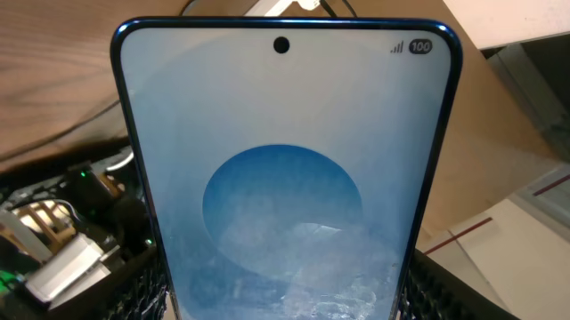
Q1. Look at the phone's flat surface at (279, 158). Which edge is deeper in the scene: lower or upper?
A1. the lower edge

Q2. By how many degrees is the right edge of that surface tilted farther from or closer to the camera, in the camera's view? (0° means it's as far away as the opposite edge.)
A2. closer to the camera by 3°

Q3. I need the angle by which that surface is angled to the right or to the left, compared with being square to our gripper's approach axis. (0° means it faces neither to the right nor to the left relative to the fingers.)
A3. to the left by 1°

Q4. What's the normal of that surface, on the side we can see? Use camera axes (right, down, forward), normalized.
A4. (-0.03, 0.39, -0.92)

